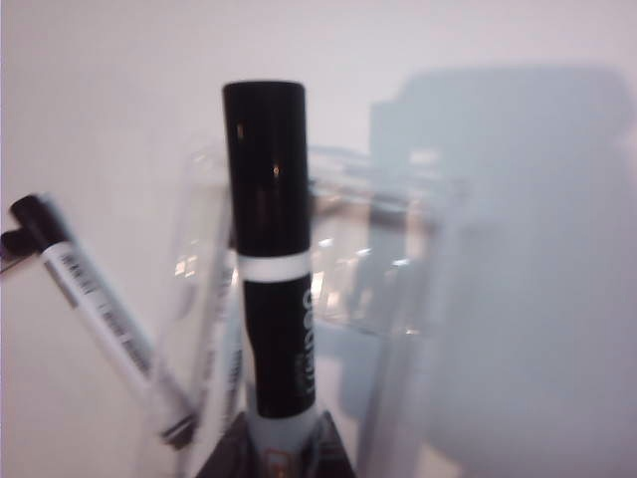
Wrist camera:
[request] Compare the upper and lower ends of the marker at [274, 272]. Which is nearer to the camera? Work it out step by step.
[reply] Ends: lower [283, 476]; upper [265, 82]
Axis, upper to lower (right, down, forward): x=0.03, y=0.99, z=0.14
Result: upper
